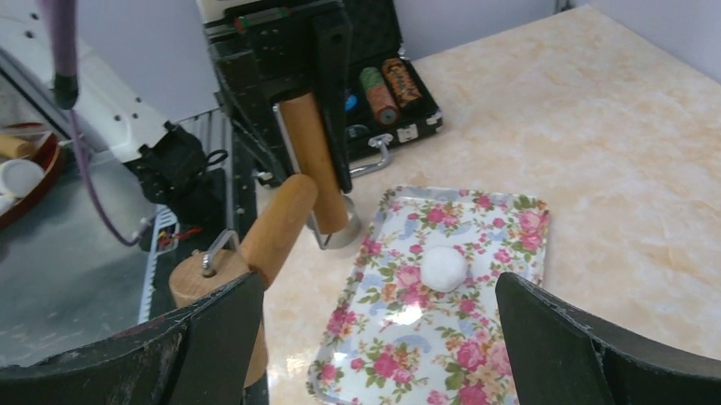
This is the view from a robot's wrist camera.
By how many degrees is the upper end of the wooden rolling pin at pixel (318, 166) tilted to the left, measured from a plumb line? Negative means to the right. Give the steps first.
Ends: upper (294, 97); lower (340, 230)
Axis, lower to upper (right, down, forward): (-0.25, -0.84, -0.48)
Up: (-0.25, -0.67, -0.70)
Result: -5
